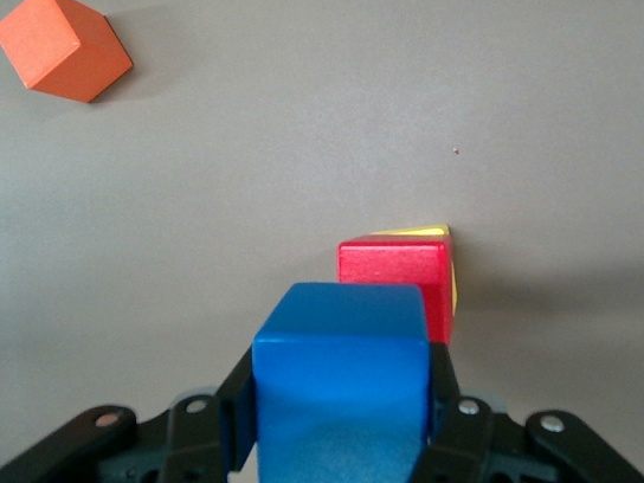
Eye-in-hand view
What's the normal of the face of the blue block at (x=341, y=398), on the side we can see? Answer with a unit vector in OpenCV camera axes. [-0.16, 0.16, -0.97]
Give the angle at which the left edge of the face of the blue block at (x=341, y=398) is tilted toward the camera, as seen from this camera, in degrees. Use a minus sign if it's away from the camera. -7
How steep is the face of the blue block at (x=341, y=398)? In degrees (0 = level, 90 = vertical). 10°.
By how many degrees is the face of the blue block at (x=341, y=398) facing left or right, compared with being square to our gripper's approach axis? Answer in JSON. {"direction": "left", "degrees": 2}
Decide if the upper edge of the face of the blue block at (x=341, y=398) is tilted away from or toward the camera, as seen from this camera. Toward.
